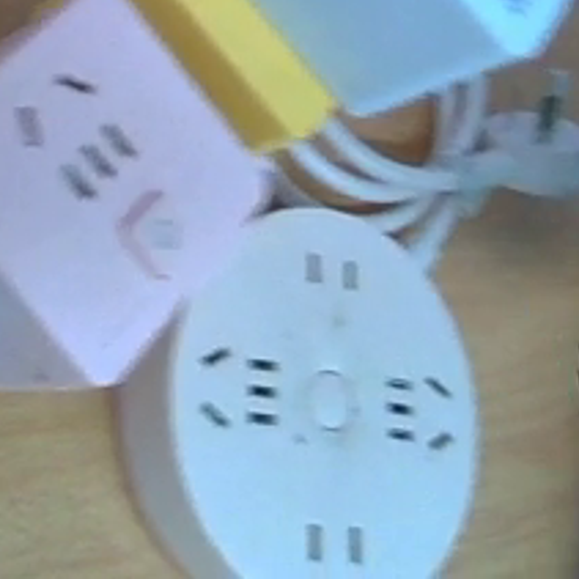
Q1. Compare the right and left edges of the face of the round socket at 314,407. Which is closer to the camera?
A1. the left edge

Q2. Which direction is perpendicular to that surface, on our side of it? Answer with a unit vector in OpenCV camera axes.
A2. (0.60, -0.12, -0.80)

